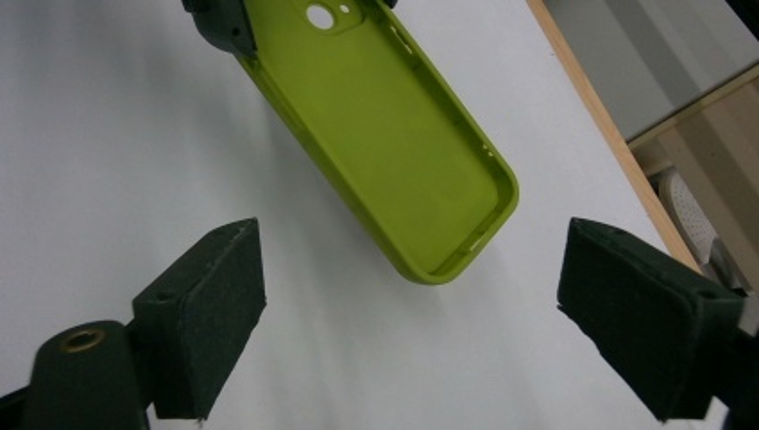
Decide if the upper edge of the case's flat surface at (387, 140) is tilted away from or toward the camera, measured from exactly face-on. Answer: Away from the camera
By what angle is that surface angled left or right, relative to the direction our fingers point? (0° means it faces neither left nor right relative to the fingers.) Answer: Right by 27 degrees
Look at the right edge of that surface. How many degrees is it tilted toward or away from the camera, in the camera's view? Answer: Away from the camera by 27 degrees
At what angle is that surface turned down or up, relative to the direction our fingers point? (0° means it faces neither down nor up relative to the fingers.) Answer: Up by 32 degrees
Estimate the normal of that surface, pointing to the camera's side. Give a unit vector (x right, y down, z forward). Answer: [0.41, -0.24, -0.88]
